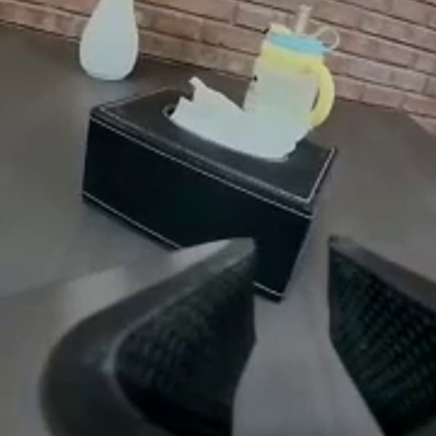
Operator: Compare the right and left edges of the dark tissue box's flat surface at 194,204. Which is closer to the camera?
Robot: the right edge
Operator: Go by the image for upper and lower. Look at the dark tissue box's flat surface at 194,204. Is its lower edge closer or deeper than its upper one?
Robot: deeper
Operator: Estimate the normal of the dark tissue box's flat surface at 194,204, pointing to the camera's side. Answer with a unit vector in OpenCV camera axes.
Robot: (-0.42, 0.49, -0.76)
